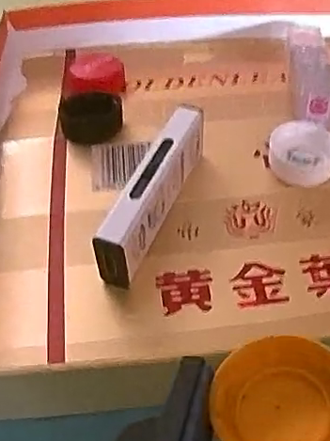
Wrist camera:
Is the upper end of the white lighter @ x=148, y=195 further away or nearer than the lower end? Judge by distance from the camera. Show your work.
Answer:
Ends: upper x=200, y=110; lower x=99, y=281
Axis, lower to upper (right, down, forward): x=0.39, y=-0.72, z=0.57
Result: Further away
